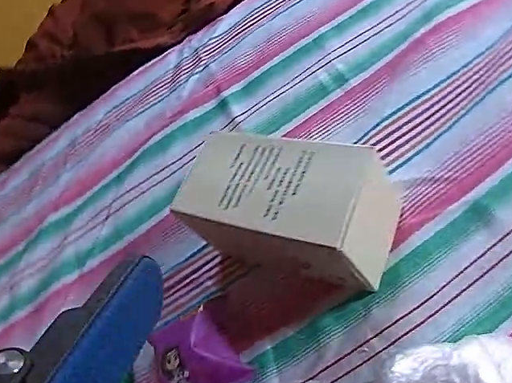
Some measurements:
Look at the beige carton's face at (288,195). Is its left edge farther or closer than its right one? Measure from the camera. Farther.
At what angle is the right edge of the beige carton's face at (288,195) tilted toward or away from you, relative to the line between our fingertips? 17° toward me.
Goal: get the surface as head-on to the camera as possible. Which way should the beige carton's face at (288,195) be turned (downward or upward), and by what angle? Turn it 34° downward.
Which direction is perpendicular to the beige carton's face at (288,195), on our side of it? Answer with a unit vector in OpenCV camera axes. [-0.45, -0.52, -0.73]
